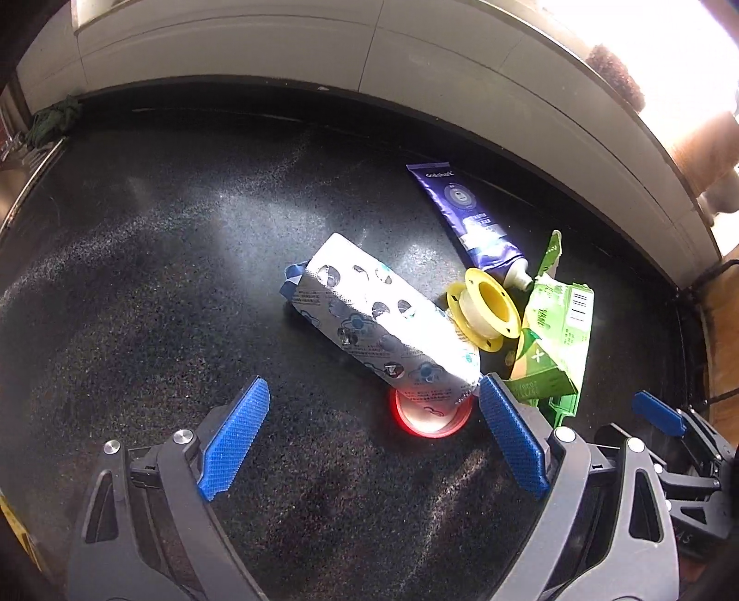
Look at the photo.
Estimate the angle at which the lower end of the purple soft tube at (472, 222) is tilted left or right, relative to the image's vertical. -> 37 deg right
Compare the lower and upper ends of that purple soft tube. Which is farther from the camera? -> upper
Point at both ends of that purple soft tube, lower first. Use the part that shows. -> (520, 293) and (417, 156)
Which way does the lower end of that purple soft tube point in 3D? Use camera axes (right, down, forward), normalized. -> x=0.41, y=0.84, z=-0.36
